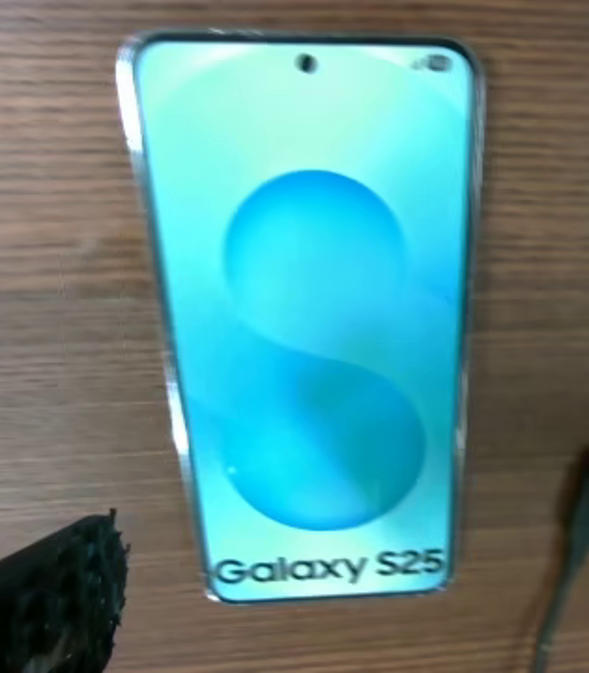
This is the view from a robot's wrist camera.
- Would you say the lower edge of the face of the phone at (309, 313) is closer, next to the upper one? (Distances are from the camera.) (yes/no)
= no
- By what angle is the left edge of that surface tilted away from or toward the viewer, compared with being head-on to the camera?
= 4 deg away from the viewer
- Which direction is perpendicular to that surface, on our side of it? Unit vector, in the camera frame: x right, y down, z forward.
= x=-0.08, y=0.39, z=-0.92
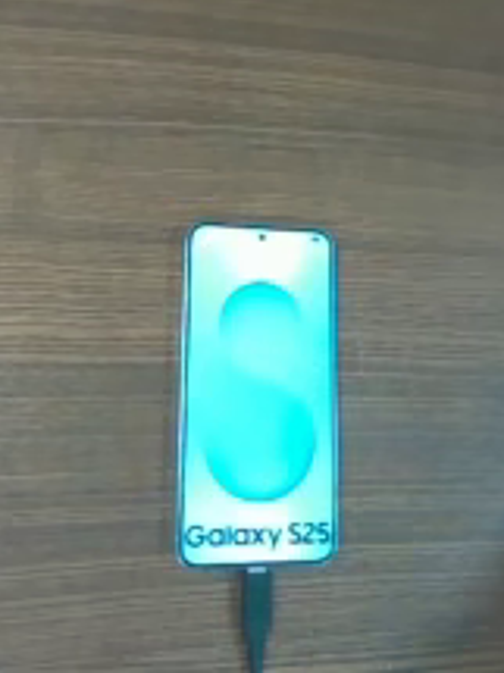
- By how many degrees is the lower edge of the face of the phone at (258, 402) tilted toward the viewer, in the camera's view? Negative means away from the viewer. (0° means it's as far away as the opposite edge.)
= 2
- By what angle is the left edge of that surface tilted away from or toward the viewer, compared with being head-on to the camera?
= 15 deg toward the viewer
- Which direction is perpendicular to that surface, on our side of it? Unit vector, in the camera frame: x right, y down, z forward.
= x=0.25, y=-0.09, z=-0.96
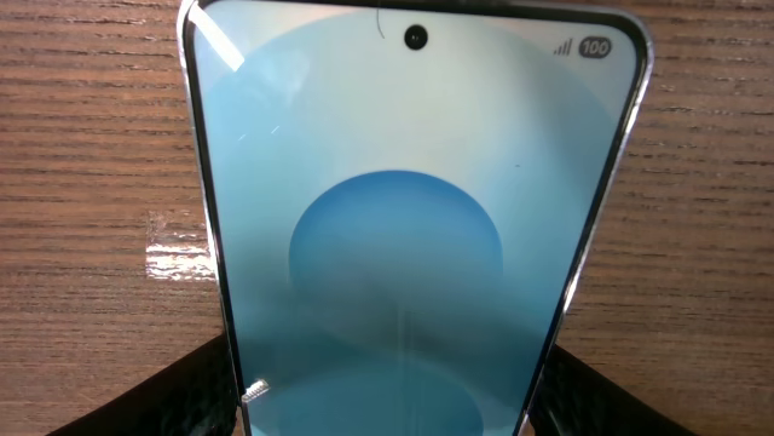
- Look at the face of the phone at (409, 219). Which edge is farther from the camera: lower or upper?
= the lower edge
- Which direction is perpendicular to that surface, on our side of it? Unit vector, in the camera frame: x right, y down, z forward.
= x=-0.01, y=0.44, z=-0.90
